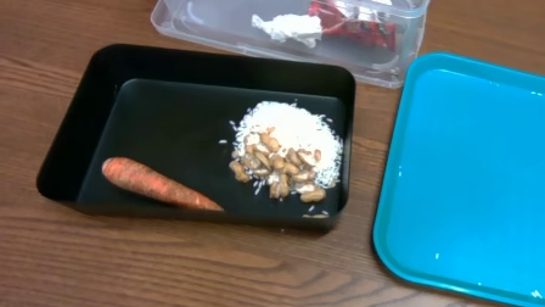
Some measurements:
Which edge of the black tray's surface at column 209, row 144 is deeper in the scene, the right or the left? left
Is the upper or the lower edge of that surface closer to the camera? lower
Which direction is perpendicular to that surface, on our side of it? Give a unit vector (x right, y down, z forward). (-0.13, -0.56, -0.82)
